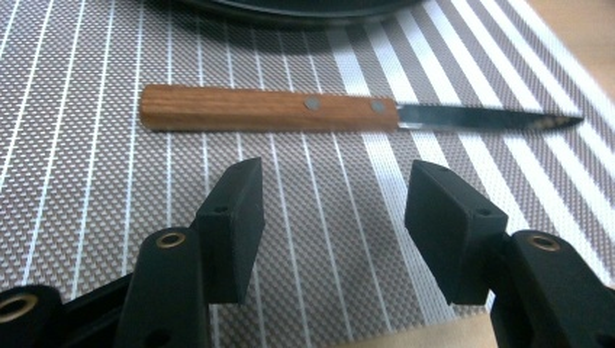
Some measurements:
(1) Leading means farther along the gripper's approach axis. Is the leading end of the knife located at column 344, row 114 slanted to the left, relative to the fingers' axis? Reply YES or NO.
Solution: NO
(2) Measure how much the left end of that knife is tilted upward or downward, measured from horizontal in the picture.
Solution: 2 deg up.
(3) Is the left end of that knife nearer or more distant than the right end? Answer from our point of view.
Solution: Nearer.
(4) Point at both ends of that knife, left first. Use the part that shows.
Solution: column 139, row 106 and column 581, row 123
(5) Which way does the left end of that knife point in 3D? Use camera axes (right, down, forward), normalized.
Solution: x=-0.97, y=0.01, z=-0.26
